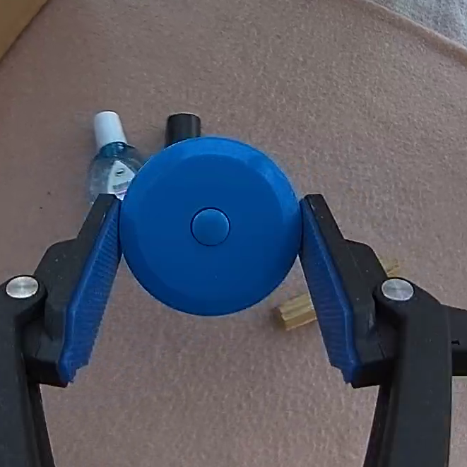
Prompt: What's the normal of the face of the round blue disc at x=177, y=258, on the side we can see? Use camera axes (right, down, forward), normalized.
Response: [0.02, 0.12, -0.99]

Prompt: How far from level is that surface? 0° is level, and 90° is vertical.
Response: 17°

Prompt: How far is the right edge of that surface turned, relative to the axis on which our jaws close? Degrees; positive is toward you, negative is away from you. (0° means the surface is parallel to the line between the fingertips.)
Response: 2

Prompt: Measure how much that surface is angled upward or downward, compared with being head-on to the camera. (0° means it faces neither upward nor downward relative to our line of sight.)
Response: 10° downward

